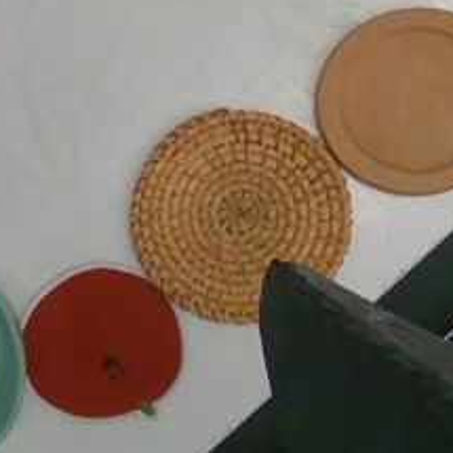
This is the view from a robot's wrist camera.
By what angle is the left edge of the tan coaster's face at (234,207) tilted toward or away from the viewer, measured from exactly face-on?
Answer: 2° away from the viewer
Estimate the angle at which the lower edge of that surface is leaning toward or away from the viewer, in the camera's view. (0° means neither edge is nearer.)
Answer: 0°
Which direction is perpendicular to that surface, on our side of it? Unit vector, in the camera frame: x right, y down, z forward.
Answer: [-0.04, 0.01, -1.00]
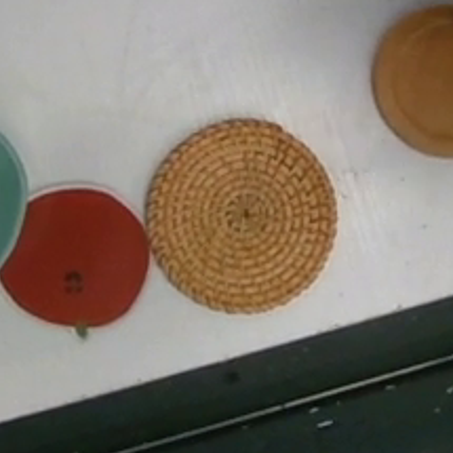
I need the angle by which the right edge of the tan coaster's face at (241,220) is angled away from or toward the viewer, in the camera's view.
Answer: 3° away from the viewer
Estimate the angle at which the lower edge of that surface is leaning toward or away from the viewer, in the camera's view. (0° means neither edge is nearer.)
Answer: 3° away from the viewer
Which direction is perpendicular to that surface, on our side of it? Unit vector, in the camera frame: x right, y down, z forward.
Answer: [0.04, 0.07, -1.00]
